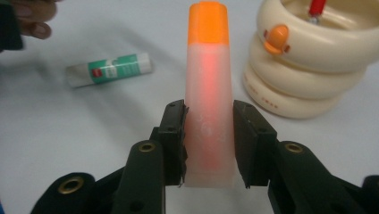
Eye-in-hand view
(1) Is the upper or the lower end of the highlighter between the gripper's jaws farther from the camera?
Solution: Upper.
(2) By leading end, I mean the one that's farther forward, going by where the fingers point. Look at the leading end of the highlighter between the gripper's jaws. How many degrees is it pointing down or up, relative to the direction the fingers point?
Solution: Up by 56°.
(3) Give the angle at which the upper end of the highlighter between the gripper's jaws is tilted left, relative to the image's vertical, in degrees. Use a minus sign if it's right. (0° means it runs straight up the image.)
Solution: 1
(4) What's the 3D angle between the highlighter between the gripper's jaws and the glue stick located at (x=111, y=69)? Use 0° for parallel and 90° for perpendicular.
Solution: 74°.
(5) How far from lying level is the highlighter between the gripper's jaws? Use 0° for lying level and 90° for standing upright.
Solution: 20°.
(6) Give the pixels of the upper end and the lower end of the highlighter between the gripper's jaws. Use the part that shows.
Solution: (x=208, y=0) and (x=209, y=187)
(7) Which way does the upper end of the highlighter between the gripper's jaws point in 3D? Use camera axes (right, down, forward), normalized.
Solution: (0.02, -0.96, 0.27)
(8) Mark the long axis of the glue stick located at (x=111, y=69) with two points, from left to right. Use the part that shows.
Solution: (x=67, y=78) and (x=150, y=61)
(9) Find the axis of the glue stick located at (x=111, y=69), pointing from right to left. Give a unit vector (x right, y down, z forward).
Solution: (-0.96, 0.23, -0.15)
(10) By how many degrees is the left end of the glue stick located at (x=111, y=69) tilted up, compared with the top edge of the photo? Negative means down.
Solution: -12
